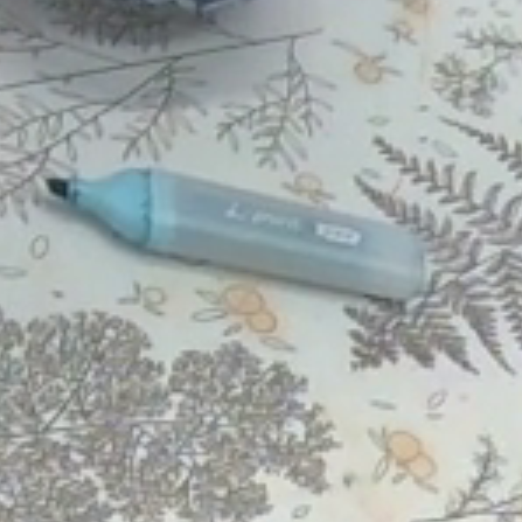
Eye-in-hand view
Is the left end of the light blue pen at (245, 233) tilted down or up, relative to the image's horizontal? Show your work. Ends: left (46, 185); right (426, 275)
Result: up
